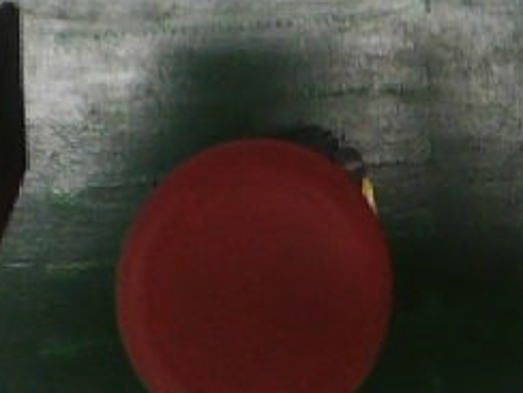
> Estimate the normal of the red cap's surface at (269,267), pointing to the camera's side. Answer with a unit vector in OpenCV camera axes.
x=-0.03, y=-0.03, z=-1.00
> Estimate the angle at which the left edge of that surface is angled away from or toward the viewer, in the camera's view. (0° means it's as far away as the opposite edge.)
1 degree away from the viewer
